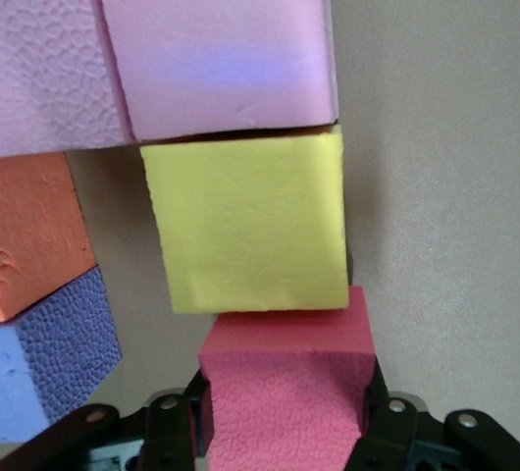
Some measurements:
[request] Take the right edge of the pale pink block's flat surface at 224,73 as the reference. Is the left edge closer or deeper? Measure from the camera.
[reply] deeper
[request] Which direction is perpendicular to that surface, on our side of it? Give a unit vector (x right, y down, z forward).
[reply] [-0.25, 0.31, -0.92]
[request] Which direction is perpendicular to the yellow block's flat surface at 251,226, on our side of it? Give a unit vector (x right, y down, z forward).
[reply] [-0.19, 0.33, -0.92]
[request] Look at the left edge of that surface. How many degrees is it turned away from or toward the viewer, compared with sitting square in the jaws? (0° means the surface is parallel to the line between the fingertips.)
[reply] 3° away
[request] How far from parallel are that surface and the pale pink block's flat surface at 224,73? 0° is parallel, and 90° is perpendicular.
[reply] 3°
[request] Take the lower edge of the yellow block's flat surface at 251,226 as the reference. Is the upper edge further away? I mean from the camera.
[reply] no
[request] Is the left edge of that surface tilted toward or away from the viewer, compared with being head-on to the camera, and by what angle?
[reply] 13° away
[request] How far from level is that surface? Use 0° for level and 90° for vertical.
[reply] 1°
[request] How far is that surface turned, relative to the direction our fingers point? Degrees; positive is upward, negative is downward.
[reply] -15
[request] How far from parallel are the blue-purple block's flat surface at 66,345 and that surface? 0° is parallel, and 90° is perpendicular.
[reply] 89°
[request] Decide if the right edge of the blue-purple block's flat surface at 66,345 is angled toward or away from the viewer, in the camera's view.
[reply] away
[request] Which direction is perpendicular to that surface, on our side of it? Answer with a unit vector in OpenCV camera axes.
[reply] [0.98, -0.04, -0.20]
